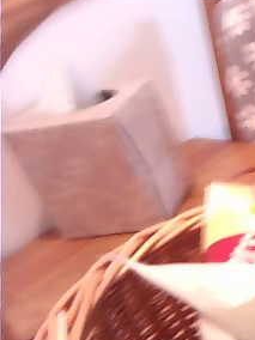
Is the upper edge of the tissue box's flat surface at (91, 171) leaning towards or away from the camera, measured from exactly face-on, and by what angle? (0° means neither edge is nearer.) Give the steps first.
Normal (right, down, forward): (-0.36, 0.50, -0.79)
Result: 33° towards the camera
